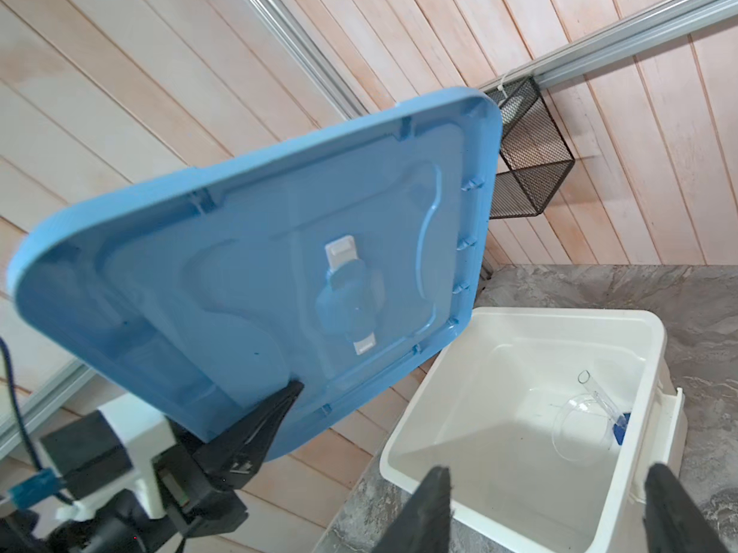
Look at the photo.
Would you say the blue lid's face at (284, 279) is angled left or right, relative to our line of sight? right
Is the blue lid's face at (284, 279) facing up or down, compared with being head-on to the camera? down
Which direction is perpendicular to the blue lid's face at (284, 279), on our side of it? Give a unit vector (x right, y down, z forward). x=0.44, y=0.69, z=-0.57
